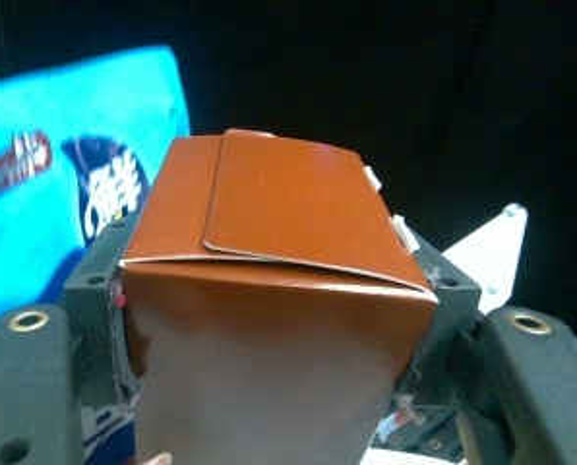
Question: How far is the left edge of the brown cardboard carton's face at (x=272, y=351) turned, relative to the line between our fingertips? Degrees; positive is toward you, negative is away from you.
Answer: -3

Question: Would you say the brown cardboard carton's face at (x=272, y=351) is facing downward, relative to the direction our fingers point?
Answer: Yes.

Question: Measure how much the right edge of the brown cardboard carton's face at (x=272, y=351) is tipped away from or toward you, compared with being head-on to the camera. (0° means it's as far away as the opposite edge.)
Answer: 5 degrees away.

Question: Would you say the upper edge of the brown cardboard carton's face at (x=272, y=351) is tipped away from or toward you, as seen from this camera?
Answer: Toward.

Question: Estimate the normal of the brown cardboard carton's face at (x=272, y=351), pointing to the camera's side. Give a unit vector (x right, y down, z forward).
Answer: x=0.11, y=0.48, z=-0.87

